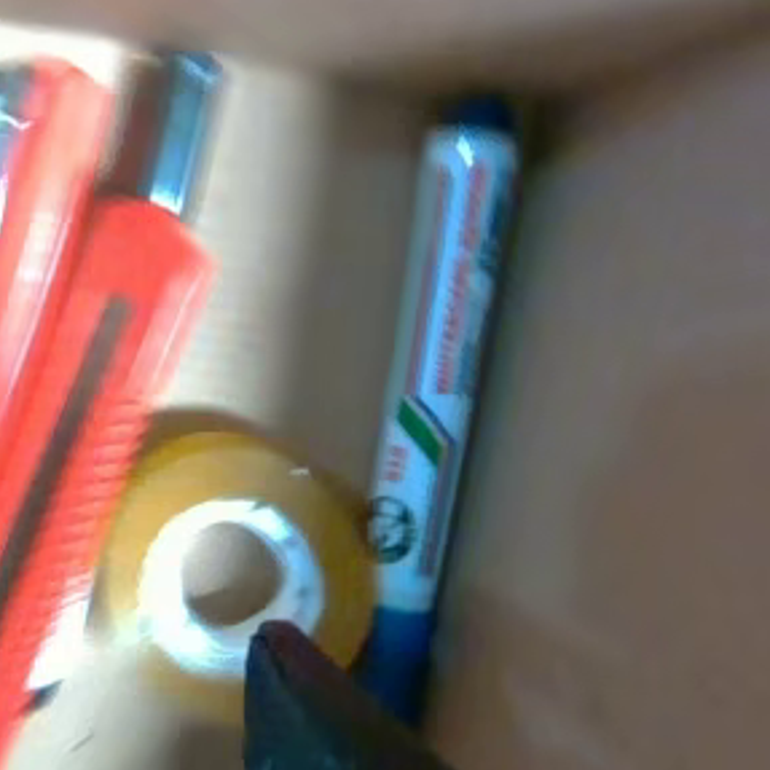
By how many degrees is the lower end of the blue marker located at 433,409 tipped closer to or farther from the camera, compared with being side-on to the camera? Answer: 4° farther
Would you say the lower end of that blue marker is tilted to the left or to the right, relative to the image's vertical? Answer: left
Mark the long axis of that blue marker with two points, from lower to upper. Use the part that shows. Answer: 386,715 and 477,100
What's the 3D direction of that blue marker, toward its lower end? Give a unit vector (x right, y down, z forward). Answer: x=-0.14, y=0.99, z=0.04
